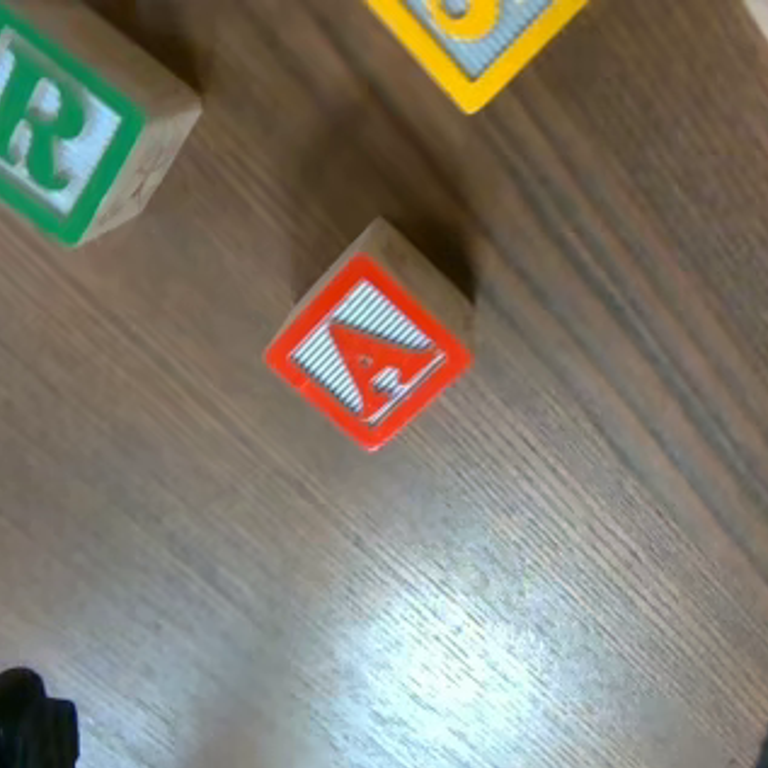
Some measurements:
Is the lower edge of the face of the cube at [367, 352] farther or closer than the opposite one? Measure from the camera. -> farther
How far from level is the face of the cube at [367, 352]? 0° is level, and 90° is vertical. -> 1 degree
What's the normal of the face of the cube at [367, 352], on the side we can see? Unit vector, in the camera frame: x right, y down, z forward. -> [-0.11, 0.38, -0.92]
